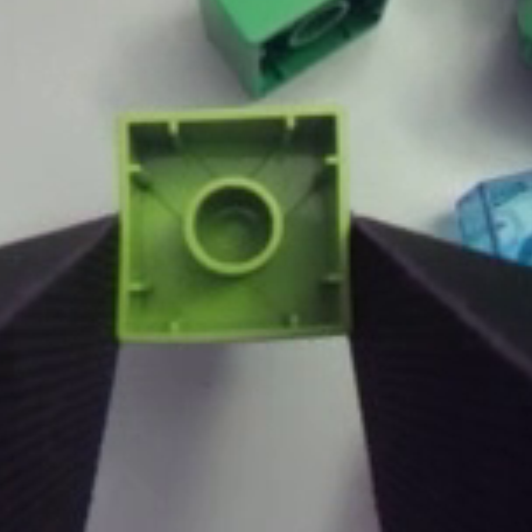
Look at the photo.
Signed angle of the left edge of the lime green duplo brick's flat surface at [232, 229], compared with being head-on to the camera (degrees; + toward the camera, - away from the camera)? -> 1
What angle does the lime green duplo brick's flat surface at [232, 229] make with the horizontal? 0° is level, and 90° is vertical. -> 8°.
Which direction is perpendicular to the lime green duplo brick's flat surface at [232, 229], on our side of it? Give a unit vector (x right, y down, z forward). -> (0.07, 0.03, -1.00)
